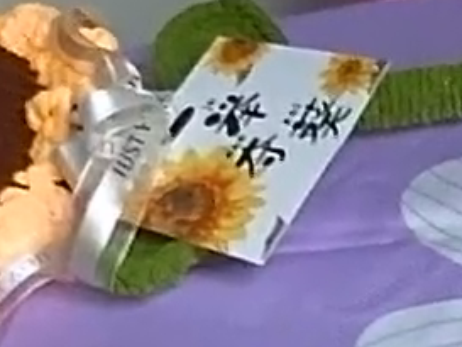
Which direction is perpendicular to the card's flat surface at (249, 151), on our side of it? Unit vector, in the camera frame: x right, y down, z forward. (-0.31, -0.66, -0.68)
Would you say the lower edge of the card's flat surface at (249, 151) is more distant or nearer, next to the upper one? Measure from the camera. Nearer.
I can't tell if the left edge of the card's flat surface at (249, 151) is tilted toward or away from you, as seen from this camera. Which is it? Away from me.
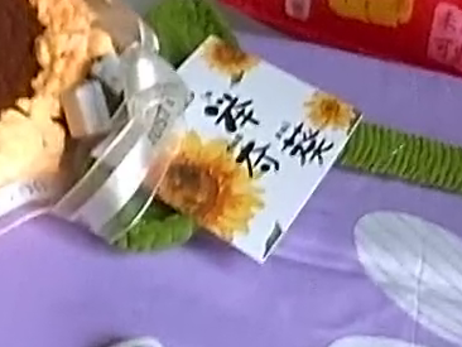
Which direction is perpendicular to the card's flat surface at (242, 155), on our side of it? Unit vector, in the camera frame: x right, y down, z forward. (0.17, -0.64, -0.75)
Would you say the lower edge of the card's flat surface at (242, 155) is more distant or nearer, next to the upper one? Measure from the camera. Nearer.
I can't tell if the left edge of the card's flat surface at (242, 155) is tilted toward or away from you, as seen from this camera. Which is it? Toward me.
